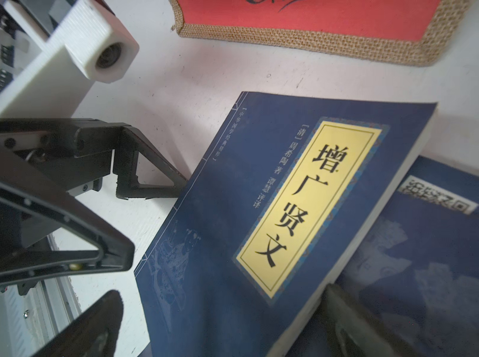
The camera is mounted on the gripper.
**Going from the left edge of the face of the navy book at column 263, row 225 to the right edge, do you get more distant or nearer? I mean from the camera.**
Nearer.

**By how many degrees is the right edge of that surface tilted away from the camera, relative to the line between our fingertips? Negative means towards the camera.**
-41

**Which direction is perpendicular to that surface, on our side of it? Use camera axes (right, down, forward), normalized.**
(-0.54, -0.41, -0.74)

